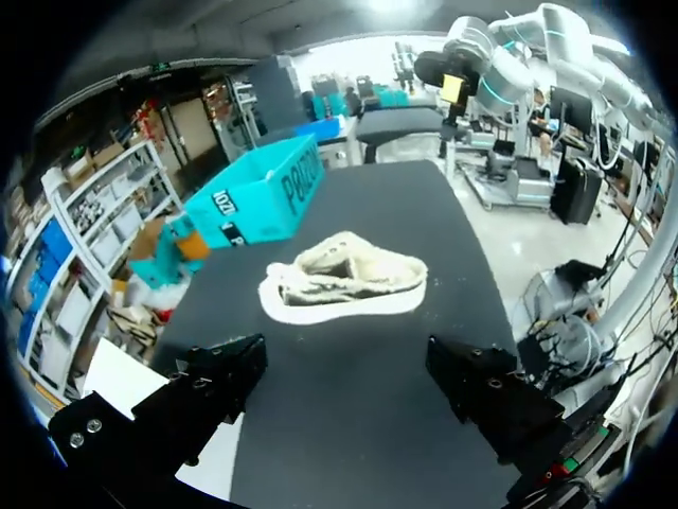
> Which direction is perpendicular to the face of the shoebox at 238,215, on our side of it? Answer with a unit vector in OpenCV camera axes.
x=-0.12, y=0.68, z=-0.73
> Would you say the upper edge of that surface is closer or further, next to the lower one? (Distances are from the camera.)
closer
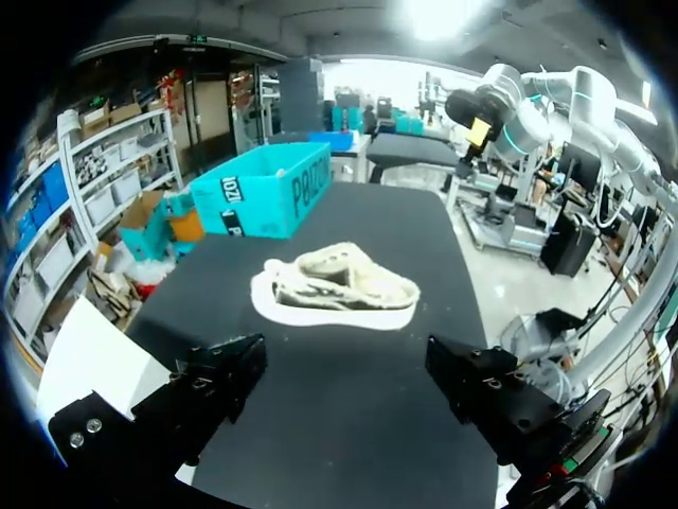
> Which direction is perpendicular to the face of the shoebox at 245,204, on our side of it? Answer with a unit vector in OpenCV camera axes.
x=-0.19, y=0.60, z=-0.78
